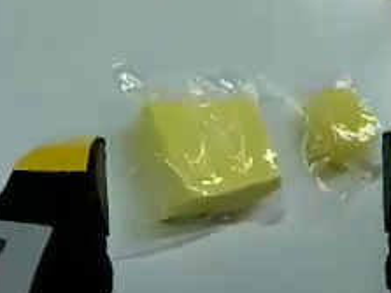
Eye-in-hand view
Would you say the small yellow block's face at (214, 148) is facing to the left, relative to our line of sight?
no
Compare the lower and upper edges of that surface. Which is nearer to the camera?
lower
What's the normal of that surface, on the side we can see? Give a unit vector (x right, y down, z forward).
(0.44, -0.45, -0.78)
